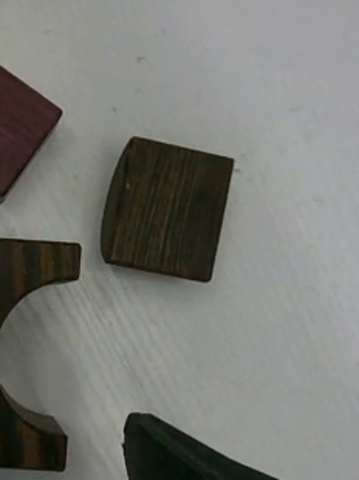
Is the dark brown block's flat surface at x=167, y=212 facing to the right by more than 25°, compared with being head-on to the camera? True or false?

False

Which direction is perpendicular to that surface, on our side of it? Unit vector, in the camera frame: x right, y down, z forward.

[0.31, -0.07, -0.95]

